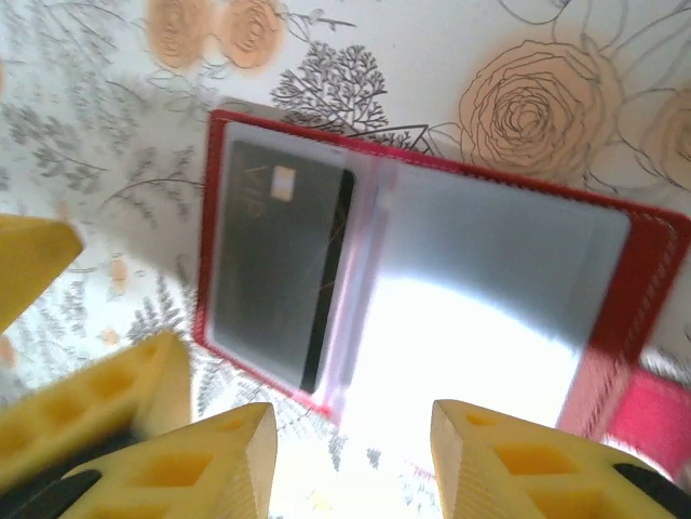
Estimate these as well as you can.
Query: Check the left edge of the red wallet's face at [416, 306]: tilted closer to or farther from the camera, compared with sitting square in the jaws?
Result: Farther from the camera
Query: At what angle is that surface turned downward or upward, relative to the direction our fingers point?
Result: 12 degrees upward
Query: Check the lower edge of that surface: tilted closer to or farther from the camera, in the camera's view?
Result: Farther from the camera
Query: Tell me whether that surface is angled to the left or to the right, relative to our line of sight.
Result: To the left
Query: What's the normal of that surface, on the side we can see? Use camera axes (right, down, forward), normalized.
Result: [-0.44, 0.22, -0.87]
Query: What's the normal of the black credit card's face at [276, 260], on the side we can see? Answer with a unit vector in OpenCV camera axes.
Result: [-0.51, 0.19, -0.84]
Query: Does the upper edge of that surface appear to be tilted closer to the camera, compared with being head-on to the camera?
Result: Yep
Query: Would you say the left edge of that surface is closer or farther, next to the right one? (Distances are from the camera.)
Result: Farther
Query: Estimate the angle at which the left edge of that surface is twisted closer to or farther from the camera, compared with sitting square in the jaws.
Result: 30 degrees farther from the camera
